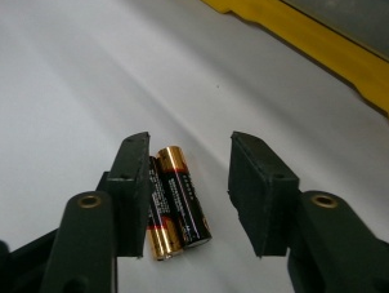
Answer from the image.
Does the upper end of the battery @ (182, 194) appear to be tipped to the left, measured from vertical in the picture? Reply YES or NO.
YES

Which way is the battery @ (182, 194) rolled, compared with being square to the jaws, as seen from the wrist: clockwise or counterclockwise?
counterclockwise

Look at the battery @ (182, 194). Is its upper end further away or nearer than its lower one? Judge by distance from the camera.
further away

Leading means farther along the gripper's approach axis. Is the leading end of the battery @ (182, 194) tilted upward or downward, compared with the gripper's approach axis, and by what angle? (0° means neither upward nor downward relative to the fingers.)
upward by 43°

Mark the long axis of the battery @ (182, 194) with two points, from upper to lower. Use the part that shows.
(166, 147) and (198, 245)

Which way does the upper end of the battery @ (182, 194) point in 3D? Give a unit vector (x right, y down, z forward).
x=-0.32, y=-0.85, z=0.42

